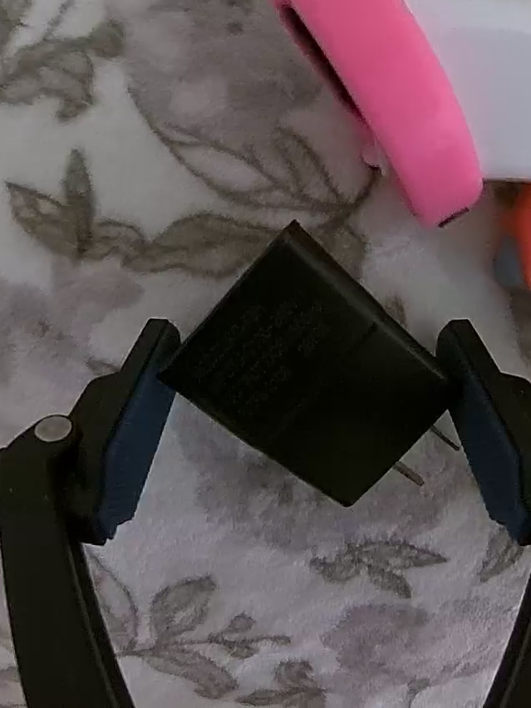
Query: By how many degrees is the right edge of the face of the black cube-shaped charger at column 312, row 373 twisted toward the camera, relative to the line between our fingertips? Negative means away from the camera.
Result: -3
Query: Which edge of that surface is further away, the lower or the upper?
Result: The lower edge.
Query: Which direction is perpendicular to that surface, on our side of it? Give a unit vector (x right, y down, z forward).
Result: x=-0.02, y=0.36, z=-0.93
